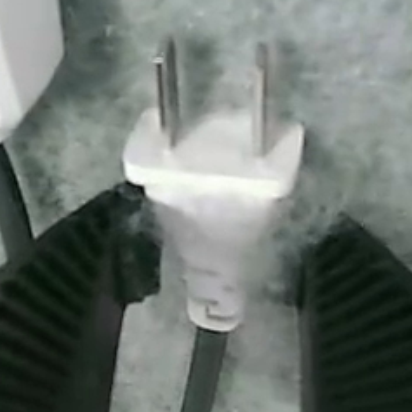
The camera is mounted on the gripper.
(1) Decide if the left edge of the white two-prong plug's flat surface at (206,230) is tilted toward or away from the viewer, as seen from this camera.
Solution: away
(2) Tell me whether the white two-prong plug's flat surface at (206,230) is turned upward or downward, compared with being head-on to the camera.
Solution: down
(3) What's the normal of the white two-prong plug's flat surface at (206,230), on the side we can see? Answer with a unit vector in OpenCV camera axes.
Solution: (-0.25, 0.70, -0.67)
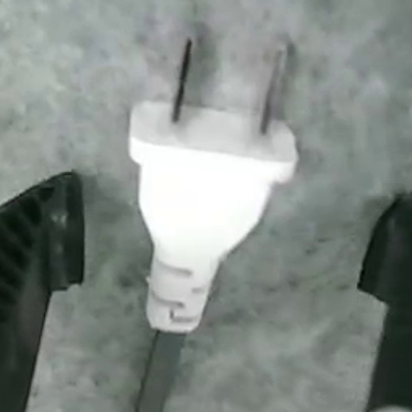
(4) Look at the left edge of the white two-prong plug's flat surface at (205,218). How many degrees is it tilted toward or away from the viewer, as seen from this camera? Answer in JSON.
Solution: {"direction": "toward", "degrees": 4}
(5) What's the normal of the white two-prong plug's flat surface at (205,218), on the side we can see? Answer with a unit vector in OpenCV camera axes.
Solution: (0.05, 0.66, -0.75)
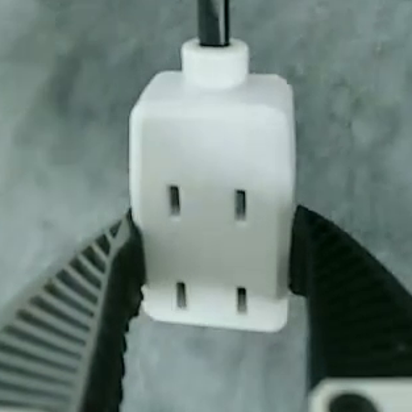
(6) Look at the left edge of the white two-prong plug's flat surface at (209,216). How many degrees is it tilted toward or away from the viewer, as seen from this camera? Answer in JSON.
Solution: {"direction": "away", "degrees": 11}
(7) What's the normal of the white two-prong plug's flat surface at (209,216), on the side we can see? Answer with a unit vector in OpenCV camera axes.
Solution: (-0.17, 0.43, -0.89)
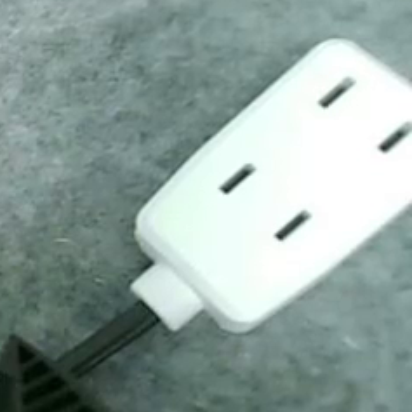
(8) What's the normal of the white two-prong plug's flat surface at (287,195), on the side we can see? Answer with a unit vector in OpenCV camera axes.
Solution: (0.00, -0.27, -0.96)
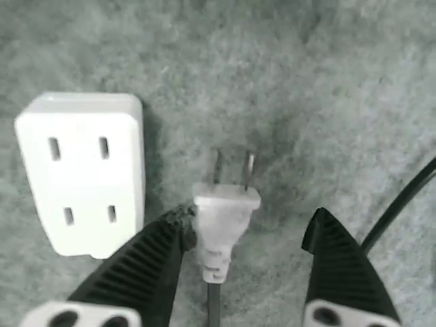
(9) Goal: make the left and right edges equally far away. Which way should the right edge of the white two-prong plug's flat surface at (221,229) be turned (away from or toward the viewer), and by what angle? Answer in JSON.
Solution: {"turn": "none", "degrees": 0}
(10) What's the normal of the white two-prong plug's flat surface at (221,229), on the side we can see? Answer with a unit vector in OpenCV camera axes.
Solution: (0.00, 0.34, -0.94)
